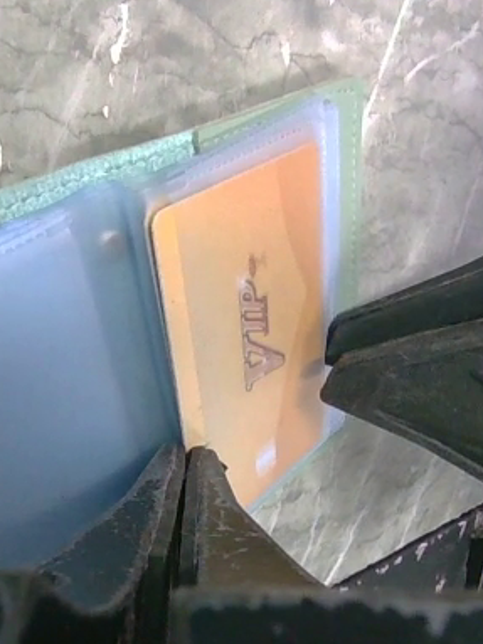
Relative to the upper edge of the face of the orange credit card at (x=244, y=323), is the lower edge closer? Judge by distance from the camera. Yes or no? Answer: no
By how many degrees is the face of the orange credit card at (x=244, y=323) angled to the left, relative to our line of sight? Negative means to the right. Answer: -51
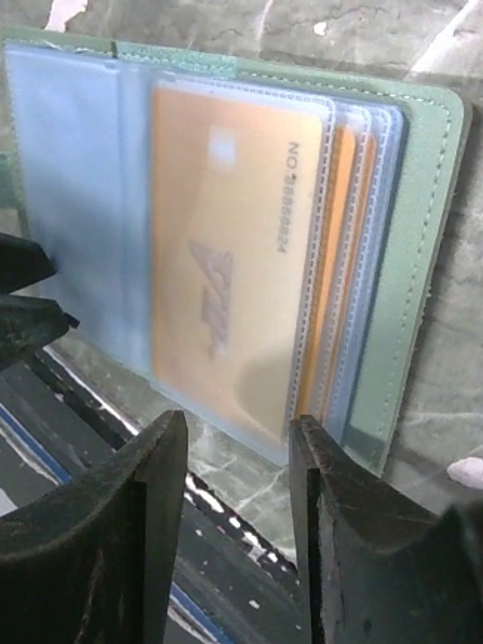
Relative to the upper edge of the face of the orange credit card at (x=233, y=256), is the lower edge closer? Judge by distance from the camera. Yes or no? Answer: no
